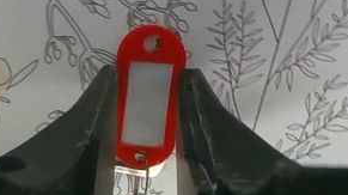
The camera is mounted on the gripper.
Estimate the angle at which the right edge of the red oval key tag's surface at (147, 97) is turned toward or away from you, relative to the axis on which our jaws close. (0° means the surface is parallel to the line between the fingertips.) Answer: 6 deg away.
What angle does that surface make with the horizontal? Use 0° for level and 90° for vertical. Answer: 5 deg.
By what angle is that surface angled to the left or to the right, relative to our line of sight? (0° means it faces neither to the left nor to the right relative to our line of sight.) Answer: 6 deg right.
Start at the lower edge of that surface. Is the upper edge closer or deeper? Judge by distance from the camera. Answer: Closer.
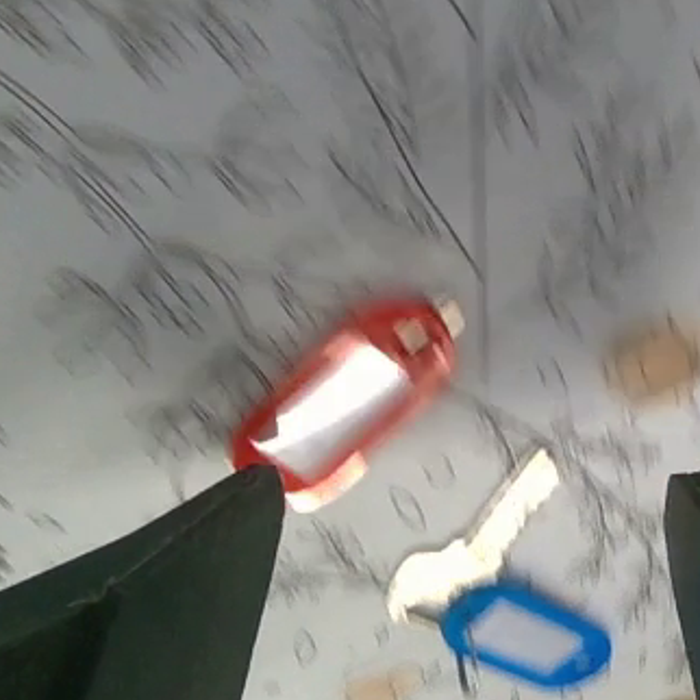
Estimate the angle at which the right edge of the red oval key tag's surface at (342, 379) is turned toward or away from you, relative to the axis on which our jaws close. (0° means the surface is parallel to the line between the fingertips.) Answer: 7 deg away.
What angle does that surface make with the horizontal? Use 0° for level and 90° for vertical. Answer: 4 deg.
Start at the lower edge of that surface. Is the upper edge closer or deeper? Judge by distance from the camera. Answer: Closer.
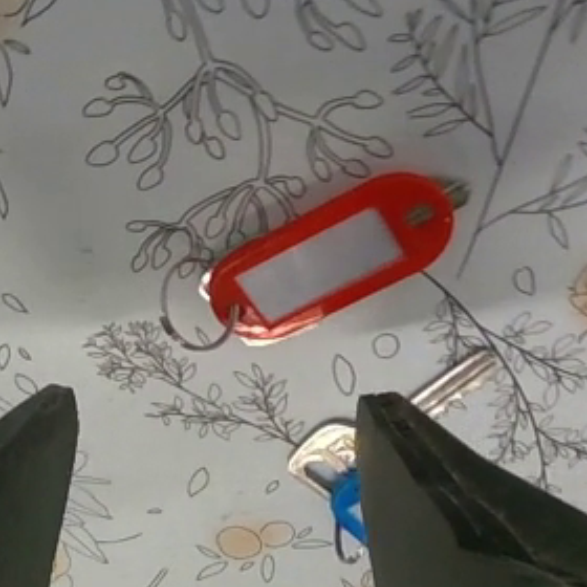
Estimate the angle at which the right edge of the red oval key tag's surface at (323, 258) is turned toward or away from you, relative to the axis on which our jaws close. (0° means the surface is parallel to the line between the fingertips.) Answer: 5 deg away.
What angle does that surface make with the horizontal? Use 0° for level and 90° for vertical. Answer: 6 deg.
